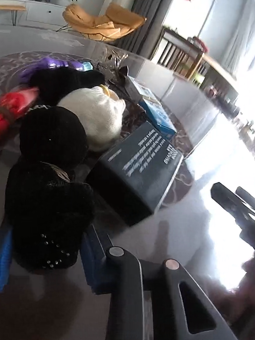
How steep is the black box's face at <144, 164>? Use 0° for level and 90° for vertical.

1 degree

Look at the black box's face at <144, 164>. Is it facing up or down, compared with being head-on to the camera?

up

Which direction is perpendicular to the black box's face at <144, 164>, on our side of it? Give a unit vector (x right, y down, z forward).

x=0.52, y=-0.55, z=-0.65

